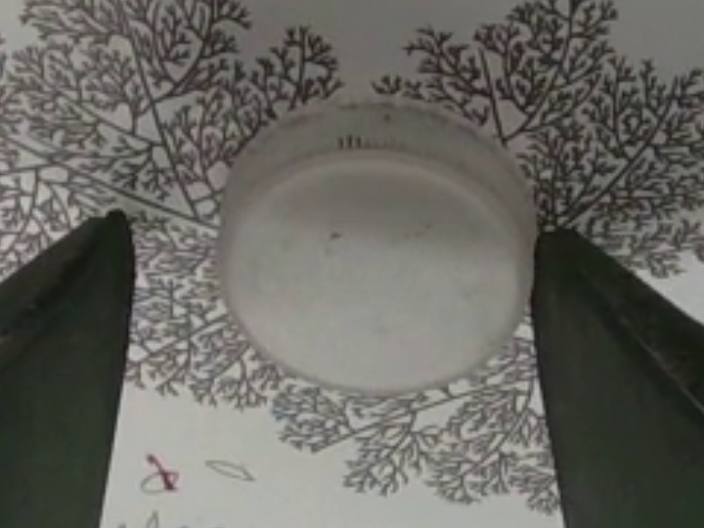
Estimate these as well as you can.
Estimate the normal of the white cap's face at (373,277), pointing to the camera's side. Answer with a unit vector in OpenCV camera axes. [-0.05, 0.60, -0.80]
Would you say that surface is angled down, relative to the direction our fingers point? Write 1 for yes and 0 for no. 0
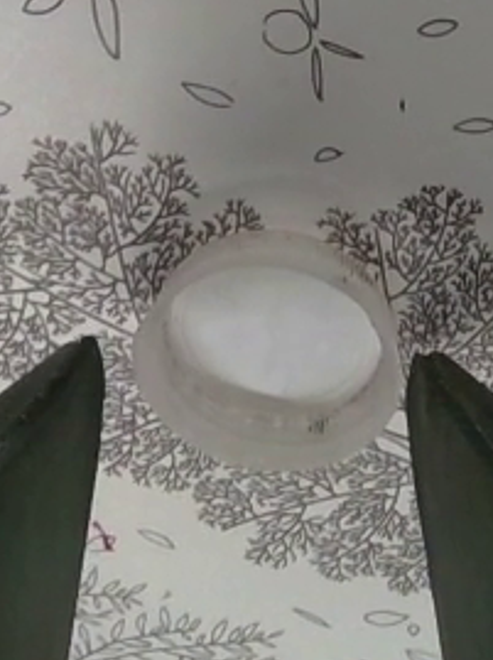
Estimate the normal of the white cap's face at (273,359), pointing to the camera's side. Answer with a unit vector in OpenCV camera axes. [-0.16, 0.61, -0.77]
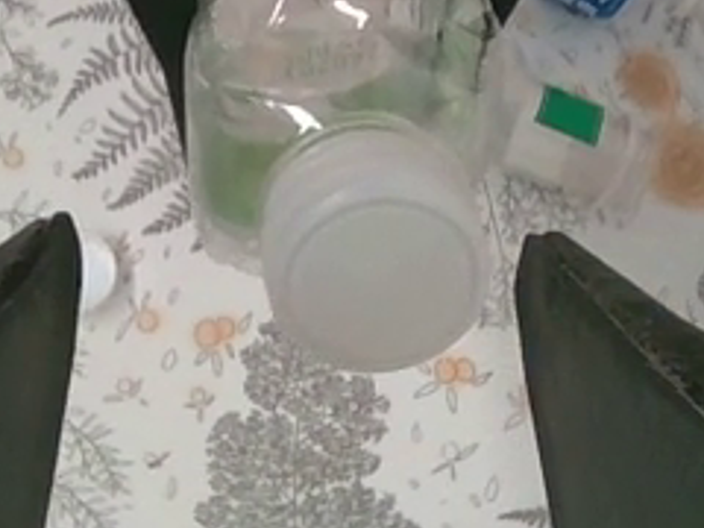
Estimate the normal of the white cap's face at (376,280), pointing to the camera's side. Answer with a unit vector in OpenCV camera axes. [0.11, 0.54, -0.83]
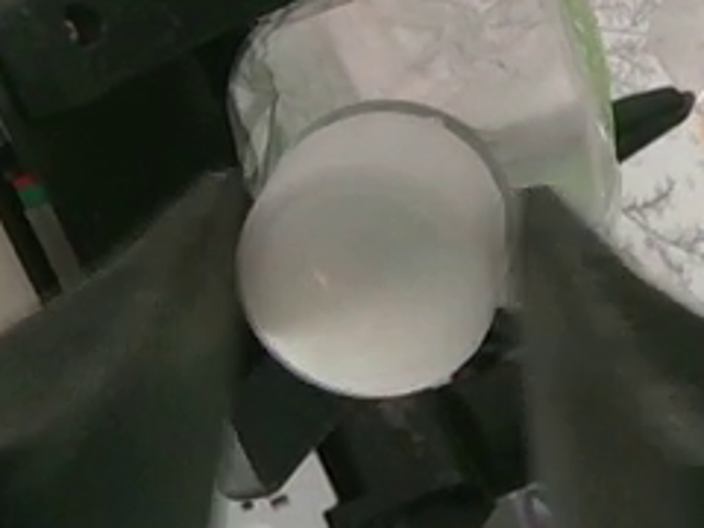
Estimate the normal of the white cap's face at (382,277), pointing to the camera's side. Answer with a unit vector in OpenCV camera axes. [0.01, 0.28, -0.96]
